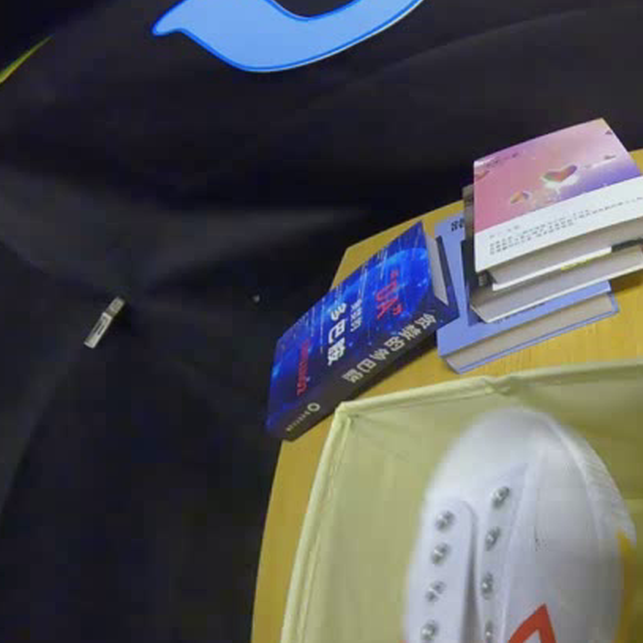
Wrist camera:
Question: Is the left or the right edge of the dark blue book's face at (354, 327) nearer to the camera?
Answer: right

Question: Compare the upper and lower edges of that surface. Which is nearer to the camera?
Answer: lower

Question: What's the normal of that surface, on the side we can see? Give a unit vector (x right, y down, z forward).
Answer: [-0.78, -0.47, -0.41]

